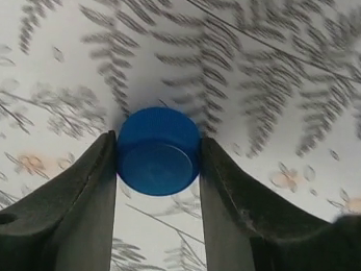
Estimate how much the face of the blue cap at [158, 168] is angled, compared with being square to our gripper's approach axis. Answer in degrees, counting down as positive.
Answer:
-15
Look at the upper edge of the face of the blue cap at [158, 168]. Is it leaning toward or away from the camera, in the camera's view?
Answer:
toward the camera
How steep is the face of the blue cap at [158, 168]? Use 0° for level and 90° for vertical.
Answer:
6°
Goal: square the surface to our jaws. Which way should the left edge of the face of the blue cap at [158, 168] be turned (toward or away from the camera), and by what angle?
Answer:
turn it toward the camera by 1°
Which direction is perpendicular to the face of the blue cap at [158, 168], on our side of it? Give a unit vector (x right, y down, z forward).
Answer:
(0.01, 0.66, -0.75)
